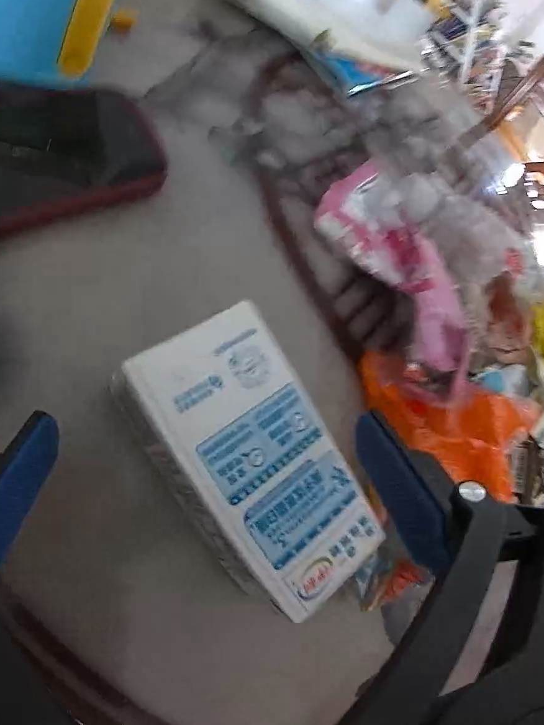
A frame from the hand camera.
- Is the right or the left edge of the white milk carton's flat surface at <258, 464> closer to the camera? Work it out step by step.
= Normal (right, down, forward): [0.49, -0.24, -0.84]
Result: Left.
